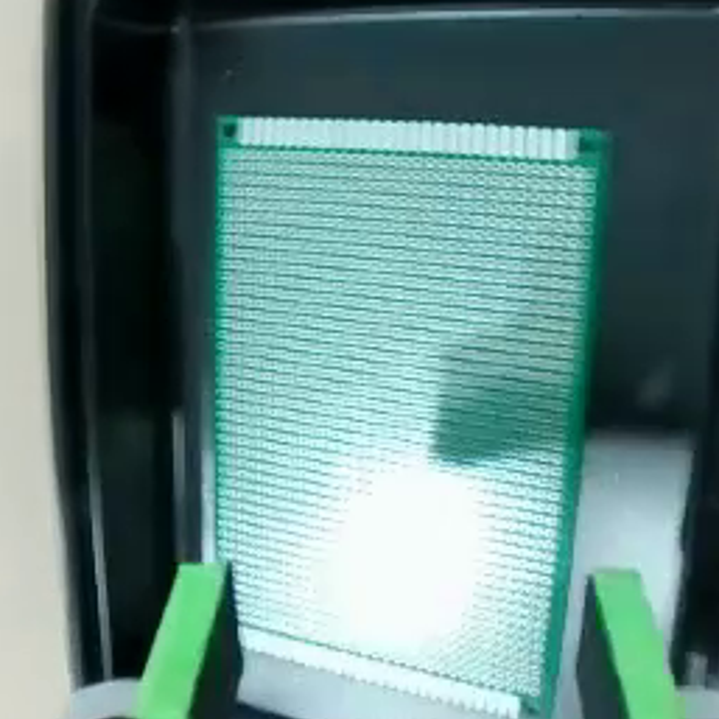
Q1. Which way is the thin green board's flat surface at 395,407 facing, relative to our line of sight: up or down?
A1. Down.

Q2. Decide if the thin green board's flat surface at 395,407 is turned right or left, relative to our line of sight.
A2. Left.

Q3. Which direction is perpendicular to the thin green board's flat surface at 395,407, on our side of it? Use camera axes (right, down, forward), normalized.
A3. x=-0.43, y=0.21, z=-0.88

